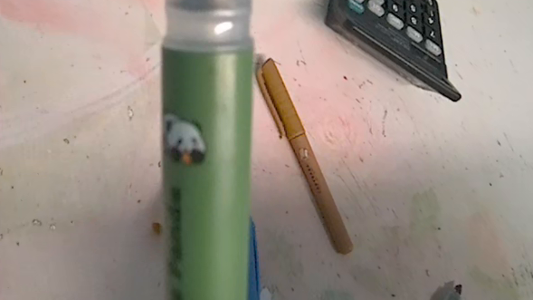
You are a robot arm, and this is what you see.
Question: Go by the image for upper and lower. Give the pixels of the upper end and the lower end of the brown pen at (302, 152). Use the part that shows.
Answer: (260, 57) and (347, 254)

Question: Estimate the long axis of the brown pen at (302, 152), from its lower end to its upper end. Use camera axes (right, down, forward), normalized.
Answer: [-0.42, -0.90, 0.08]

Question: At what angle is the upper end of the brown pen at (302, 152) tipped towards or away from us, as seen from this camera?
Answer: Away by 3 degrees.

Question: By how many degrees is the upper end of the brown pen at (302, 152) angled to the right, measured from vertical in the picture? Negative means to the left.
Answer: -24

